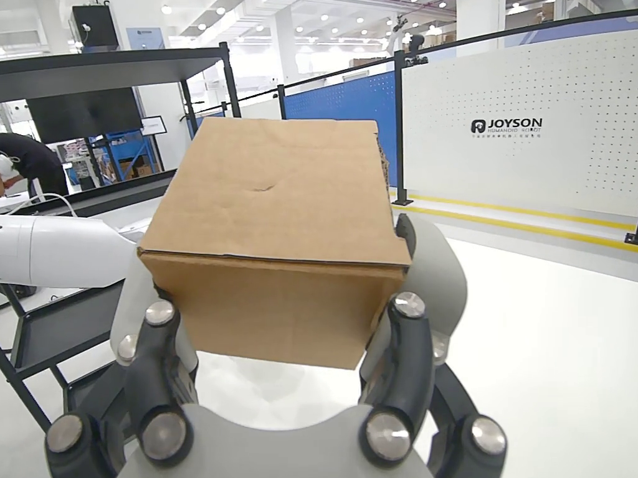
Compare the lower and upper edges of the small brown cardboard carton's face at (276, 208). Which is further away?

Upper.

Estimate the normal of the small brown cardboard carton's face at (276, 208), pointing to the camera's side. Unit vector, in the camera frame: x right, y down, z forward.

x=0.06, y=-0.60, z=-0.80

